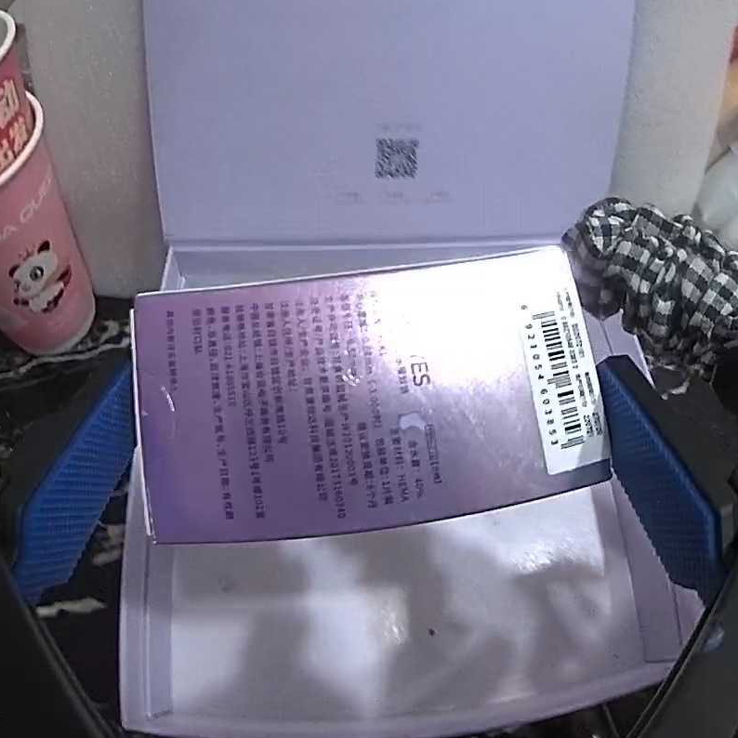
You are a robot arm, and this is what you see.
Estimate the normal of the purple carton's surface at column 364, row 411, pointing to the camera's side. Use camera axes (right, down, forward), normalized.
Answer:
[0.05, -0.14, -0.99]
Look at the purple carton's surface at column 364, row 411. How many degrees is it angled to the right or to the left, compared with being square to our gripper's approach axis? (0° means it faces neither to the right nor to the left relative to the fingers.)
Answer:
Right by 2°.
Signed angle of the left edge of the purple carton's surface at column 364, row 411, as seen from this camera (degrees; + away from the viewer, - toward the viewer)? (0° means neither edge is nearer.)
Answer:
-2
